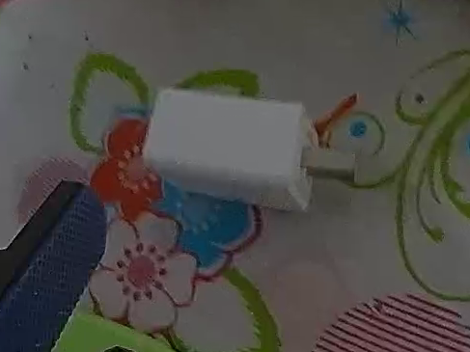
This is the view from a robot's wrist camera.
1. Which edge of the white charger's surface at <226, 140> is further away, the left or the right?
the left edge
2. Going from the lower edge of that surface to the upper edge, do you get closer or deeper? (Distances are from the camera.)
deeper
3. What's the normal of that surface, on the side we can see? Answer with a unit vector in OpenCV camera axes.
(-0.26, -0.24, -0.94)
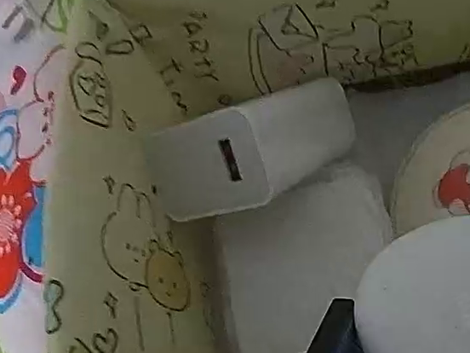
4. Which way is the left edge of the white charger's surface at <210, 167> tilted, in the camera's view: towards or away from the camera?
away from the camera
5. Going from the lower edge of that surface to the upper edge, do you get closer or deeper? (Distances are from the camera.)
closer
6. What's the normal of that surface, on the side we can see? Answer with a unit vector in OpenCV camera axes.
(-0.54, 0.30, -0.78)
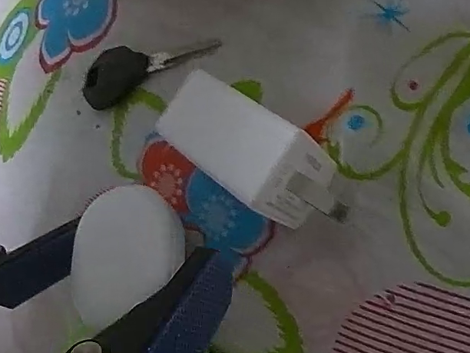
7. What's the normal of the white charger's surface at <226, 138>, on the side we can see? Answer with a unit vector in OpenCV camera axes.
(-0.47, -0.25, -0.84)
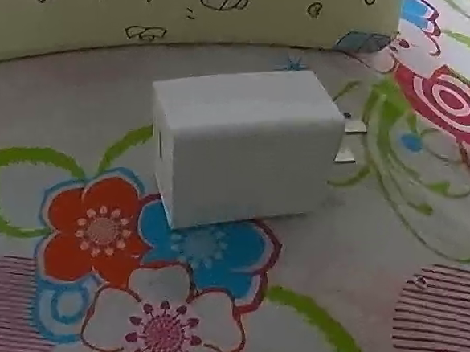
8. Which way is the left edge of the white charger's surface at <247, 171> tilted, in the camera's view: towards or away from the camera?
towards the camera
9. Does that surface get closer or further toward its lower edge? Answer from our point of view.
further
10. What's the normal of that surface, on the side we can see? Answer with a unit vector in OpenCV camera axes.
(0.27, 0.70, -0.66)
